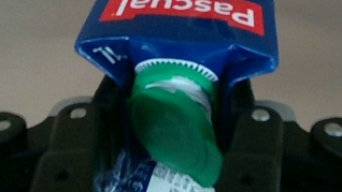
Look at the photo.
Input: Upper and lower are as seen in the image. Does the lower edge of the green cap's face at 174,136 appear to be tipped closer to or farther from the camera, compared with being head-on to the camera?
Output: farther from the camera
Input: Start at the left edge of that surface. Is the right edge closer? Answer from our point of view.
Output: yes
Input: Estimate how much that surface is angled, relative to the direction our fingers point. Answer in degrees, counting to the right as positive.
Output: -22
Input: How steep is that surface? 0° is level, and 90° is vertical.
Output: 22 deg
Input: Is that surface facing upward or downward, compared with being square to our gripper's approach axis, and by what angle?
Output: 8 deg downward
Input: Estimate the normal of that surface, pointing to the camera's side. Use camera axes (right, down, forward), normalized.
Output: (-0.44, 0.51, -0.74)
